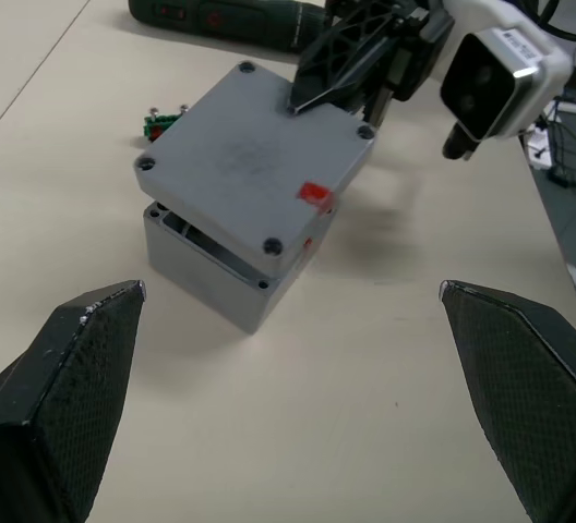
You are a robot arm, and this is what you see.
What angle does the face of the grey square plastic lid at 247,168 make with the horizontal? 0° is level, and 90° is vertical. 8°
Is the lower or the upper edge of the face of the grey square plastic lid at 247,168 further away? The upper edge
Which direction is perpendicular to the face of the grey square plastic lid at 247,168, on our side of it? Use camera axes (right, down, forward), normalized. (0.11, -0.47, -0.88)
